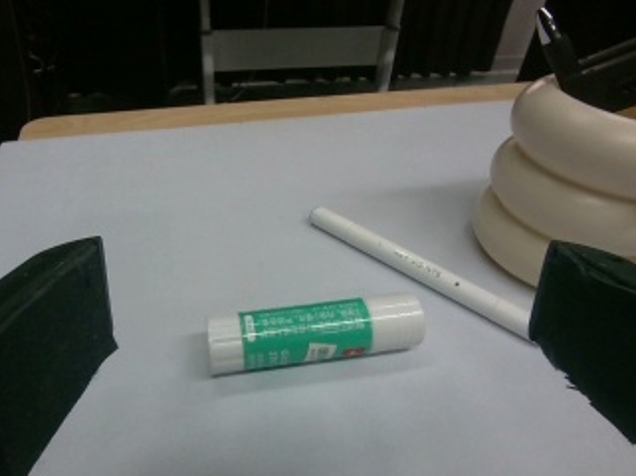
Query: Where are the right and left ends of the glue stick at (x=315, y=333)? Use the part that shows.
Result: (x=424, y=319) and (x=208, y=347)
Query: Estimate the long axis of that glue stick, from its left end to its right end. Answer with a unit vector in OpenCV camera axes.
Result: [0.96, -0.09, 0.25]
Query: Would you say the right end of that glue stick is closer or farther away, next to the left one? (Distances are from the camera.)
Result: farther away
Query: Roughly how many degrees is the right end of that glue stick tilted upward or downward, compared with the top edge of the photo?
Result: 7 deg up
